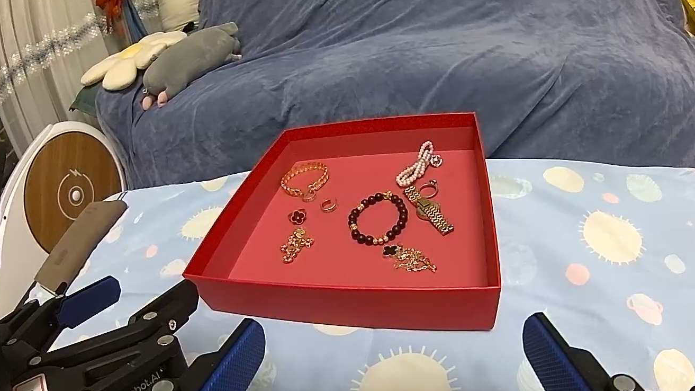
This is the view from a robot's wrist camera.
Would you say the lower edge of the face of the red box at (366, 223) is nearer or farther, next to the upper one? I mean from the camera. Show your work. Normal (right, down, forward): [-0.24, -0.77, -0.59]
Result: nearer
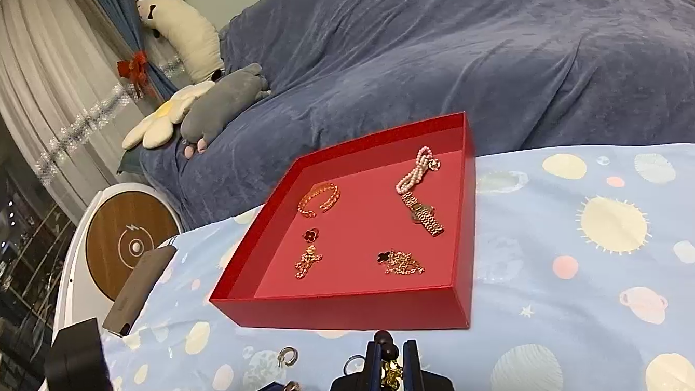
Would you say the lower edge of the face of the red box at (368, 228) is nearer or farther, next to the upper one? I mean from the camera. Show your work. Normal (right, down, forward): [-0.45, -0.74, -0.49]
Result: nearer
